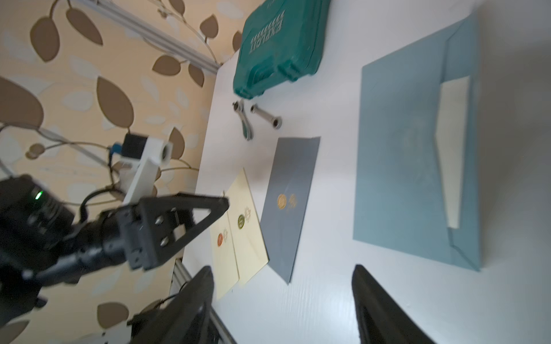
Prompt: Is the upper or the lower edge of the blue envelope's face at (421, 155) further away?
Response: Upper.

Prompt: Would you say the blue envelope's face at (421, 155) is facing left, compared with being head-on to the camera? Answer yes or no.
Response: Yes.

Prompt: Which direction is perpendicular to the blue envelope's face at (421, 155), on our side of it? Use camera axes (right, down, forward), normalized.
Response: (-0.75, -0.18, -0.63)

